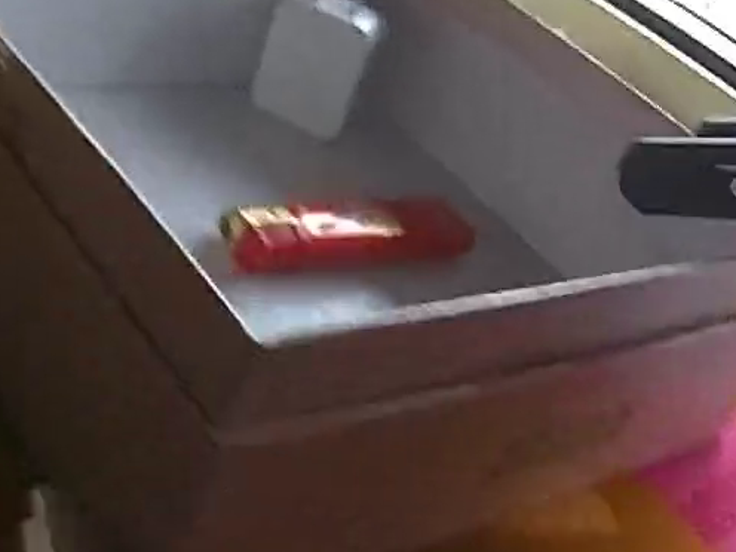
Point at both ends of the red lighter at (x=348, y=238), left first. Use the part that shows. (x=223, y=247) and (x=474, y=230)
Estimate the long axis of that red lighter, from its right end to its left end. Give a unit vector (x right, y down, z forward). (-0.73, 0.07, -0.68)
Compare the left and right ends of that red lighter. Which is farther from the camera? the right end
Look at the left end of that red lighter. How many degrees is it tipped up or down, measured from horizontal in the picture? 4 degrees down
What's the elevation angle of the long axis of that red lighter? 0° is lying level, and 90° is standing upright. 1 degree
